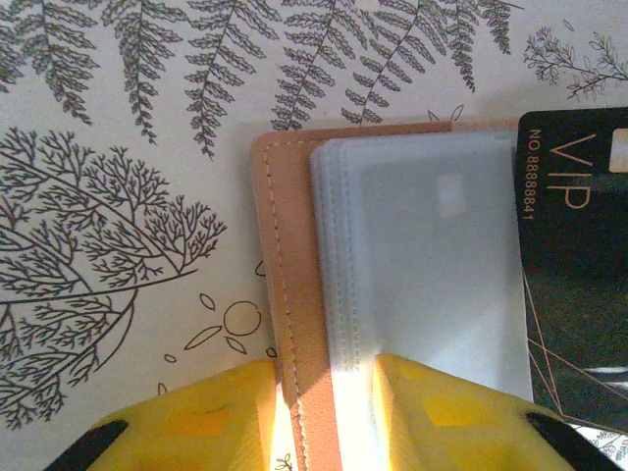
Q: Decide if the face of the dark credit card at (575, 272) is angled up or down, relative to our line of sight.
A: Down
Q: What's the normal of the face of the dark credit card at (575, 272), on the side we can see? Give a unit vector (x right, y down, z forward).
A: (-0.44, 0.14, -0.89)
